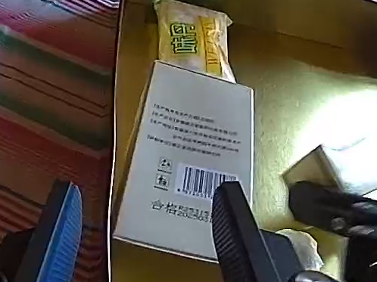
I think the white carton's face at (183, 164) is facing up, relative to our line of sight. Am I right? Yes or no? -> yes
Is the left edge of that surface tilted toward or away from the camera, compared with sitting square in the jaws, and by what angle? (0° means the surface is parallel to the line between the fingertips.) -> 11° toward the camera
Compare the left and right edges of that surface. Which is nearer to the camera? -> the left edge
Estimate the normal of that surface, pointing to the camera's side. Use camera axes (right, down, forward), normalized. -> (0.27, -0.61, -0.74)
